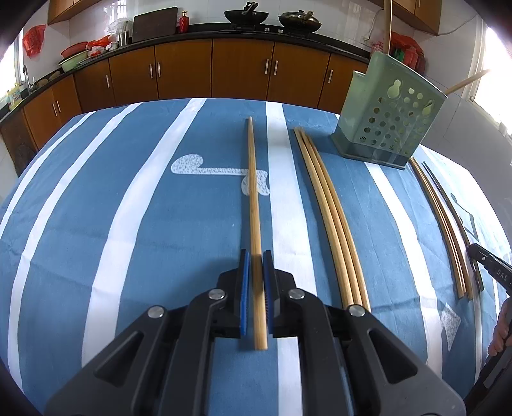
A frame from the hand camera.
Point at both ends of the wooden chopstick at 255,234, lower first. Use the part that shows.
261,350 and 250,116
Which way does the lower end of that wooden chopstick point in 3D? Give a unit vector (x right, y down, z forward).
[0.04, 0.76, -0.65]
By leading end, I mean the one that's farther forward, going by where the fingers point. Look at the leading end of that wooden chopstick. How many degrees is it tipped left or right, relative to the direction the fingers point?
Left by 2°
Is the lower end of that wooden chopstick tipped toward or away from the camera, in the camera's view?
Toward the camera
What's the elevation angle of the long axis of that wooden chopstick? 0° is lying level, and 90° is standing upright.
2°
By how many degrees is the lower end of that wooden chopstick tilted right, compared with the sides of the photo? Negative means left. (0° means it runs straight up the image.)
3
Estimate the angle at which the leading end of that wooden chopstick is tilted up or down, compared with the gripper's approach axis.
Up by 35°
